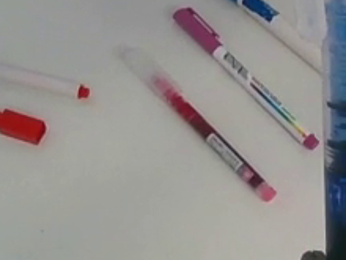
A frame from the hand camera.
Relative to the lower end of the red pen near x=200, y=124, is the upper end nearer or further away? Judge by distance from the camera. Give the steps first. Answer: Ends: upper x=123, y=44; lower x=272, y=199
Axis, lower to upper (right, down, forward): x=-0.61, y=-0.67, z=0.43
Result: further away
